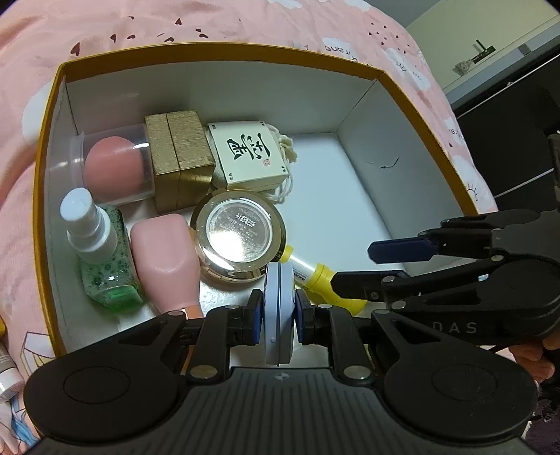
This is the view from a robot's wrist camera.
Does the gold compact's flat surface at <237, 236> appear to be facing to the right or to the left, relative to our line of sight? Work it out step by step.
Normal (right, down, forward): [0.38, -0.35, -0.86]
Result: To the right
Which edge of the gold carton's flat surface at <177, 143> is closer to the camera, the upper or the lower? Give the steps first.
Normal (right, down, forward): [0.38, -0.36, -0.85]
Result: The lower edge
